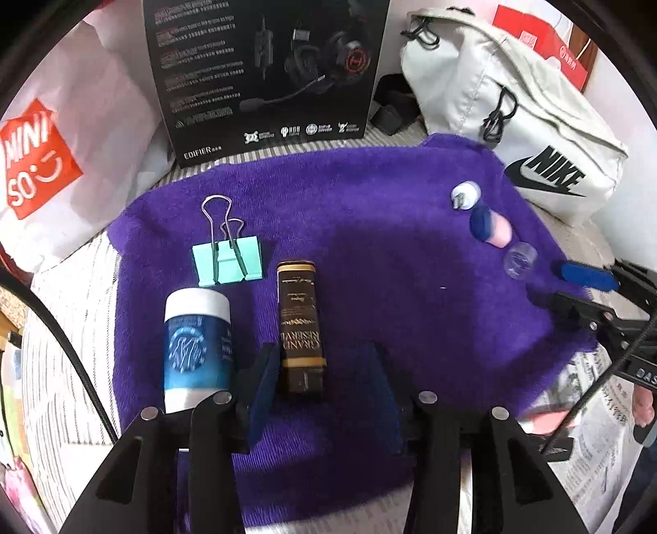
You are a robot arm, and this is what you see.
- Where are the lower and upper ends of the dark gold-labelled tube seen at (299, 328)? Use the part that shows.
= (307, 395) and (293, 260)
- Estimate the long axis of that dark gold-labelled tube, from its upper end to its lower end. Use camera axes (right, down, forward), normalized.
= x=0.14, y=0.84, z=-0.53
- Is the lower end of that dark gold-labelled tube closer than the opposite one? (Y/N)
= Y
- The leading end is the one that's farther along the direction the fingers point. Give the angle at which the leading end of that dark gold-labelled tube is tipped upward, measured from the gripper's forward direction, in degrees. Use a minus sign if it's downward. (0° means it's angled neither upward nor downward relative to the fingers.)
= 46
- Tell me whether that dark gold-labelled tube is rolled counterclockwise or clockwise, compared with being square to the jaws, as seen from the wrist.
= CCW
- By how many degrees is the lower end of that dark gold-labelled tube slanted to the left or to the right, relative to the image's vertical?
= Right by 6 deg
